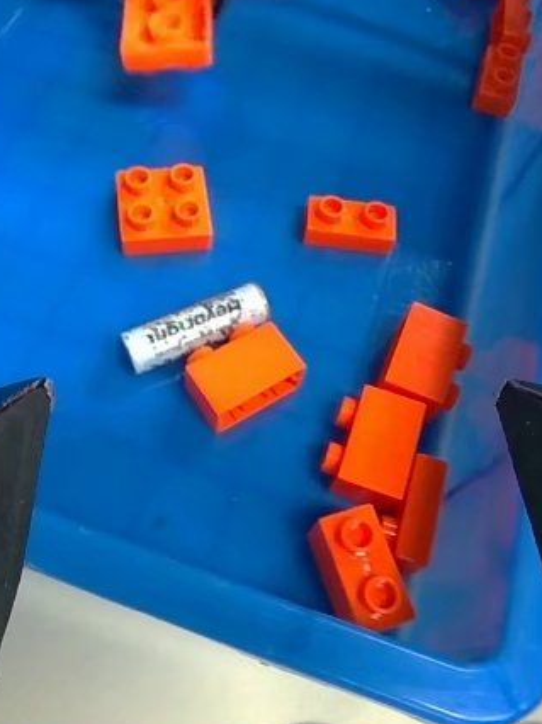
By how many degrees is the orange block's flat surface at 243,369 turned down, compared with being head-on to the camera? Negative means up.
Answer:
-21
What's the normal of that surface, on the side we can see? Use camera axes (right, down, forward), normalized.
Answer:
x=0.15, y=-0.37, z=-0.92
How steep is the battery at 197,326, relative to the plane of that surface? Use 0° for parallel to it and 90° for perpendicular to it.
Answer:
0°.
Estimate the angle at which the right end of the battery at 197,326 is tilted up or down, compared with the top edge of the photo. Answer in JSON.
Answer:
{"direction": "up", "degrees": 23}
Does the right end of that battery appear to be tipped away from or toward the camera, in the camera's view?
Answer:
Away.
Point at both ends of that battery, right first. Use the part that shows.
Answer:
265,297 and 128,355
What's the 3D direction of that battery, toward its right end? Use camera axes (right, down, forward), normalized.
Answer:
x=0.86, y=-0.39, z=0.31
